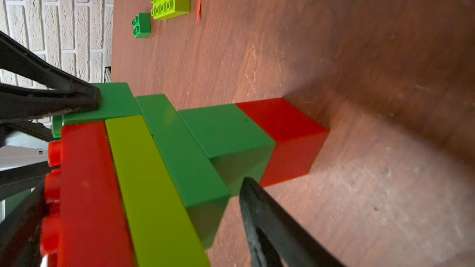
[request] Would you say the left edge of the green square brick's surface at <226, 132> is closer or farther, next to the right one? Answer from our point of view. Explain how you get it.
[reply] Normal (right, down, forward): (0.30, -0.76, -0.57)
Result: Closer.
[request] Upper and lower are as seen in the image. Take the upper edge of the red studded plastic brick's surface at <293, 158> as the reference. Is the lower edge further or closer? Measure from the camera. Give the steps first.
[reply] Normal (right, down, forward): (0.58, 0.61, -0.54)
Result: Further.
